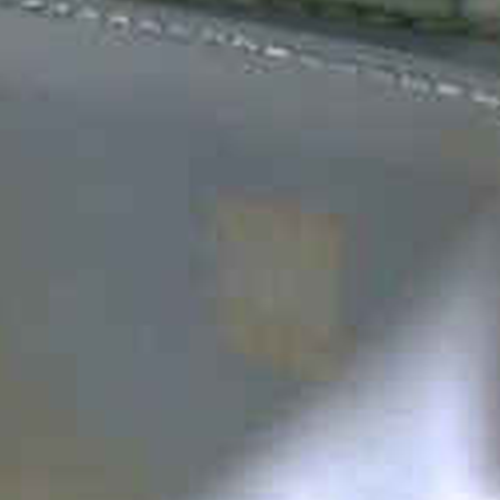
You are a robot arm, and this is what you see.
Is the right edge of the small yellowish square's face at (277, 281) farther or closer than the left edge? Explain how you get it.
Normal (right, down, forward): [-0.53, 0.35, -0.78]
Result: Closer
